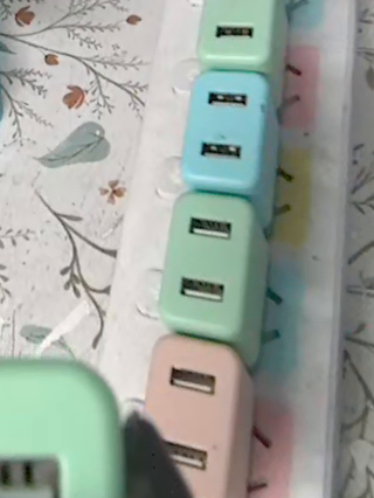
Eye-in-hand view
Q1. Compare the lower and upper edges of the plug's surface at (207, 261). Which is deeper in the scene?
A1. upper

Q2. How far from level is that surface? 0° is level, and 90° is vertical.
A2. 0 degrees

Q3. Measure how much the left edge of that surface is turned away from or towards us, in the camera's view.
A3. away by 9 degrees

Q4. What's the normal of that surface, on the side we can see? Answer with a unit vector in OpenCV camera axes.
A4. x=-0.16, y=-0.32, z=-0.93

